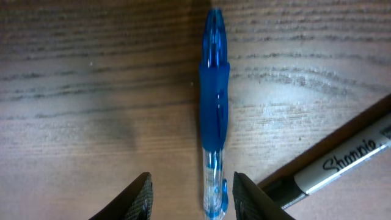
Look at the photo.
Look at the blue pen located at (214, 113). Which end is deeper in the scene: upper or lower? The lower end.
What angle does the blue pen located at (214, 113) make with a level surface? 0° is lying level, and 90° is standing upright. 3°.
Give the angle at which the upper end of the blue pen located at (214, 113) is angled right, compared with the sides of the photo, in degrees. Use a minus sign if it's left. 0
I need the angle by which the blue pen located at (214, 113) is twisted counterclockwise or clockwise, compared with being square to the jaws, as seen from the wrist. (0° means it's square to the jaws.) Counterclockwise by 3°.
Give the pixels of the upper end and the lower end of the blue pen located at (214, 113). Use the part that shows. (214, 9) and (214, 219)
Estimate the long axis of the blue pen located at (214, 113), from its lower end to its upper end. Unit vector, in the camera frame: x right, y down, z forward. x=-0.05, y=-0.83, z=-0.55
